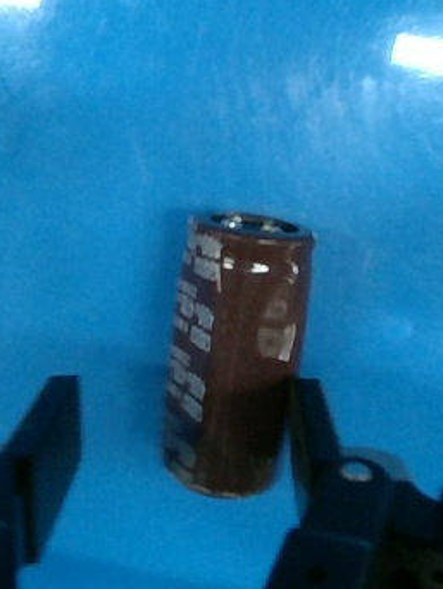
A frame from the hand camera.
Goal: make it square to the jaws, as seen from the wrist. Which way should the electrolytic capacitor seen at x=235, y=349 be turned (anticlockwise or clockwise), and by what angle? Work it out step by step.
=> Ends: lower x=209, y=496; upper x=258, y=215
Axis, upper to lower (right, down, forward): (-0.16, 0.95, 0.25)
Fingers: (0.00, -0.25, 0.97)
Result: turn it anticlockwise by 11°
